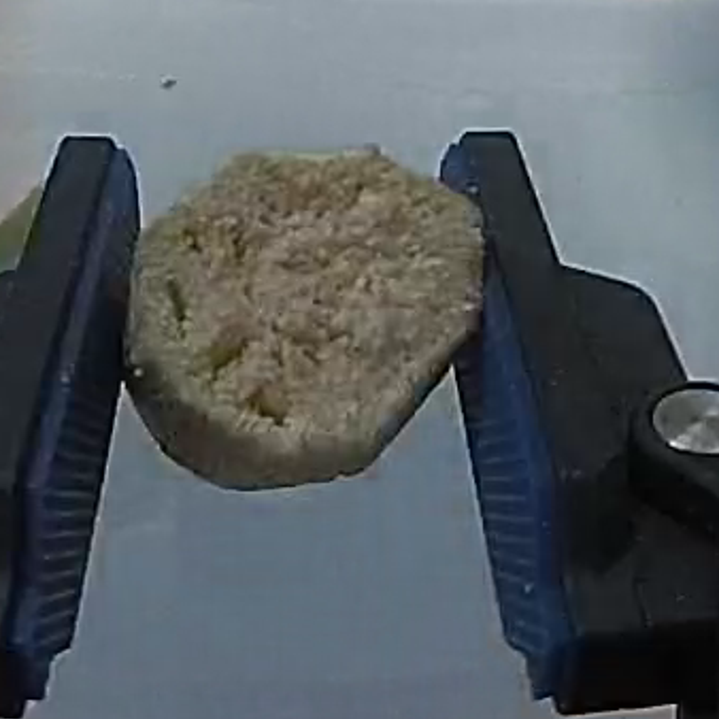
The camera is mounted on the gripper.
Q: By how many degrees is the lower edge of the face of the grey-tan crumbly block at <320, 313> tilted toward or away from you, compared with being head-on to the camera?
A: 24 deg toward
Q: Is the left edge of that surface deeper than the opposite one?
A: No
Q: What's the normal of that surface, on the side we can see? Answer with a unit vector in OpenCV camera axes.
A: (0.22, -0.36, -0.91)
